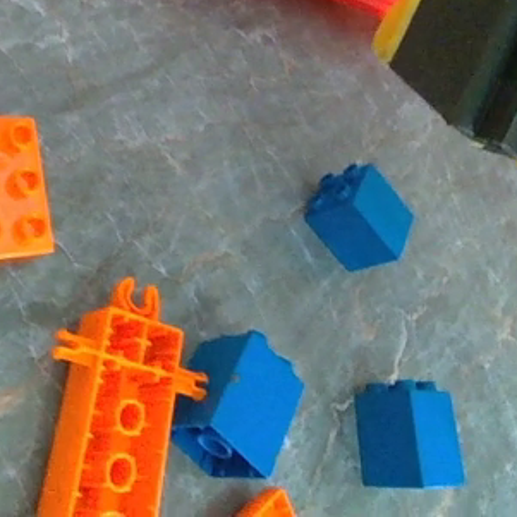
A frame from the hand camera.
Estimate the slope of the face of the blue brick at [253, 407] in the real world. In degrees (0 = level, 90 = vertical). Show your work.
Normal (right, down, forward): x=0.69, y=-0.21, z=-0.70
Up: x=0.68, y=-0.21, z=-0.71
Result: 1 deg

